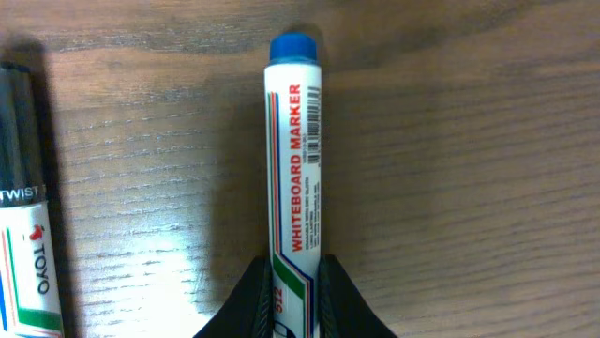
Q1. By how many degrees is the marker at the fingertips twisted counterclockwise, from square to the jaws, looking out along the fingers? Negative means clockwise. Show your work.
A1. Ends: upper column 291, row 33; lower column 294, row 337
Axis, lower to upper (right, down, forward): x=-0.01, y=-0.99, z=-0.11
Fingers: x=0.00, y=-0.42, z=0.91
Result: 1

